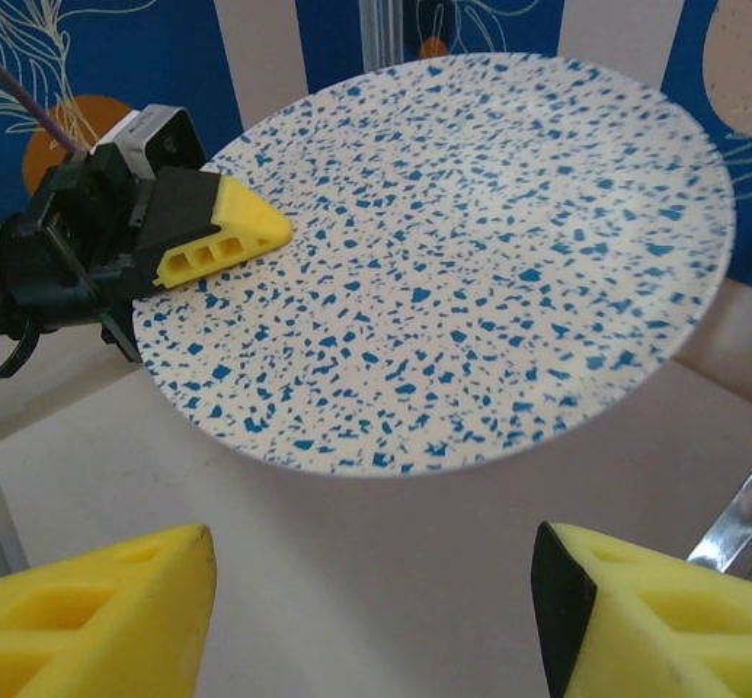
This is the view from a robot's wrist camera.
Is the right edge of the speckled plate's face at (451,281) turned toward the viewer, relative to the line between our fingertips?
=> yes
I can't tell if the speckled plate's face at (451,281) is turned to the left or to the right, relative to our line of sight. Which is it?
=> left
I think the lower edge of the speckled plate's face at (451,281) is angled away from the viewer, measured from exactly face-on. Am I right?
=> no
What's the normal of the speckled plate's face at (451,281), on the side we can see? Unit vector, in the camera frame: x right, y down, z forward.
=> x=-0.21, y=-0.60, z=-0.77
